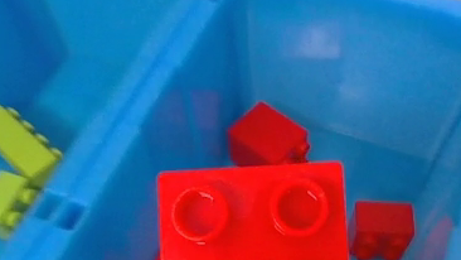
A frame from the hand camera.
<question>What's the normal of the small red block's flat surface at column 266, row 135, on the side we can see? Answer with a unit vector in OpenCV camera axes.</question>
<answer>x=-0.05, y=-0.58, z=-0.81</answer>
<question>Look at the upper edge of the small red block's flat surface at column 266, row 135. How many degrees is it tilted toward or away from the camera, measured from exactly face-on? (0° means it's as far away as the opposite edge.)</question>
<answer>away by 35 degrees</answer>
